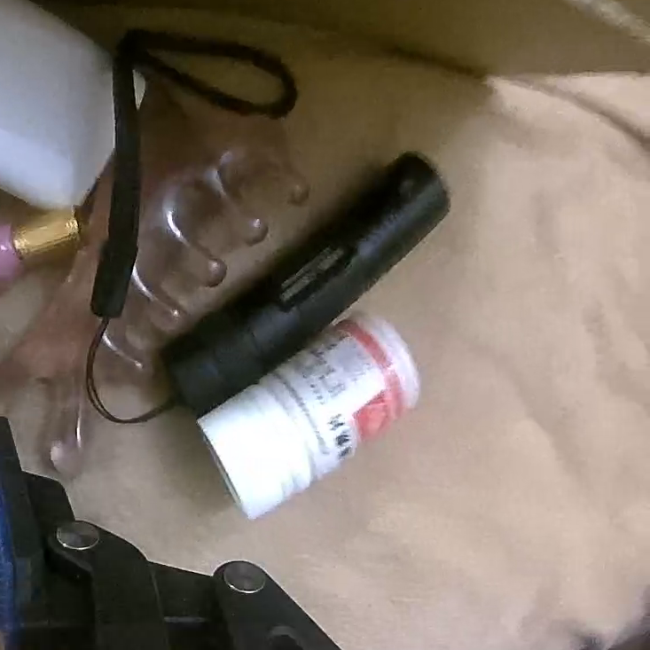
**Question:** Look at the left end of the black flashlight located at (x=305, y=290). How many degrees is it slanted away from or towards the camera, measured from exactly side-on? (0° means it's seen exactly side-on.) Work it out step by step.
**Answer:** Ends: left (x=161, y=402); right (x=435, y=165)
Axis, right to left (right, down, forward): x=-0.76, y=0.59, z=-0.26
Result: 17° towards

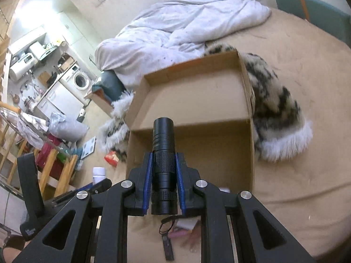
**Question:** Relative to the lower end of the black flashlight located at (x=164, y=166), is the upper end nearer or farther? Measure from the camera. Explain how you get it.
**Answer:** Ends: upper (x=164, y=117); lower (x=163, y=214)
Axis, lower to upper (right, down, forward): x=-0.03, y=-0.88, z=0.47
Result: farther

